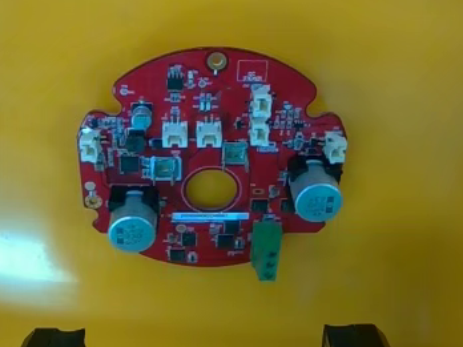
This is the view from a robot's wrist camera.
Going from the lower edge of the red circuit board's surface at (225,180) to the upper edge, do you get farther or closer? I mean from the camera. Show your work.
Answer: Normal (right, down, forward): [0.08, 0.50, -0.86]
Result: Closer.
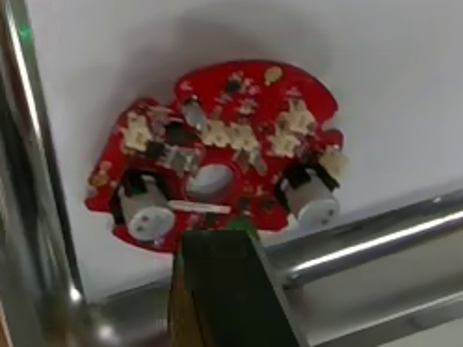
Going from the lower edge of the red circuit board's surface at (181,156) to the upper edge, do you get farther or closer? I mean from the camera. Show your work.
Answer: Normal (right, down, forward): [0.38, 0.69, -0.62]
Result: Closer.
